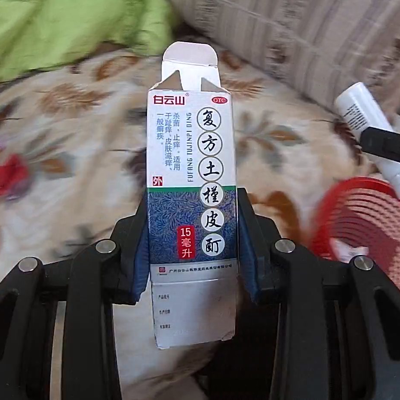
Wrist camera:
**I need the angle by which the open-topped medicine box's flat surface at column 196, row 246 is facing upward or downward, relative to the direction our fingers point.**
27 degrees up.

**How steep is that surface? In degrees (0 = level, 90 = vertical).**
44 degrees.

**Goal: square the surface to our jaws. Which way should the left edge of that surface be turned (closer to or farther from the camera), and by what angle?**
Turn it 10 degrees farther from the camera.

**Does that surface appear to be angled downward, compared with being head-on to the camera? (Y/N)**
Y

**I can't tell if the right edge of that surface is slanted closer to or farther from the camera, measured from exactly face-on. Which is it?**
Farther.

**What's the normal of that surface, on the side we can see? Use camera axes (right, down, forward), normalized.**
(0.20, 0.07, -0.98)

